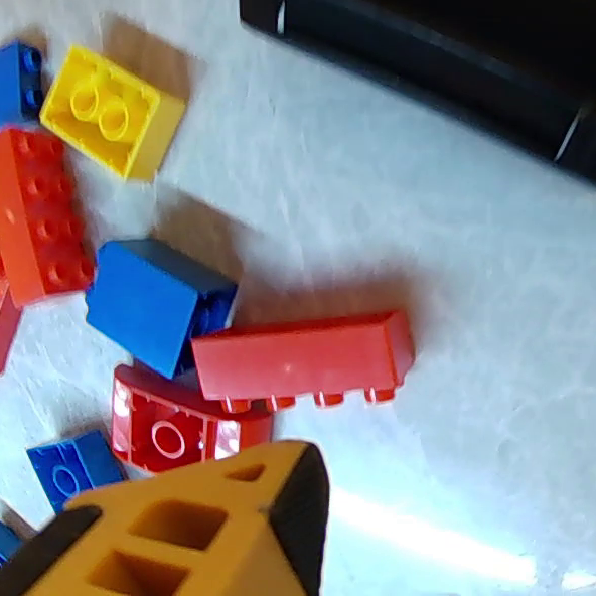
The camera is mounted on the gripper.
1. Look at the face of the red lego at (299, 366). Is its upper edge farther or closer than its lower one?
Closer
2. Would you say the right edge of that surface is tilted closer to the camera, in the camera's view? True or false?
True
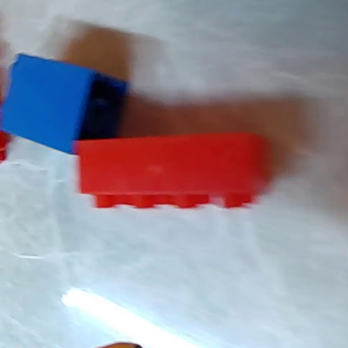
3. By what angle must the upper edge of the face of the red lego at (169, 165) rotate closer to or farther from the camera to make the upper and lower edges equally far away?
0°
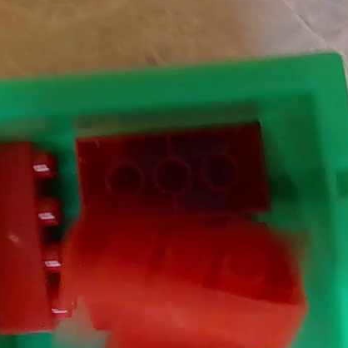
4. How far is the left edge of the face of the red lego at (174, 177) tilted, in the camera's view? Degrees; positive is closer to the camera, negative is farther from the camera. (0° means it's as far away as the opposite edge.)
6
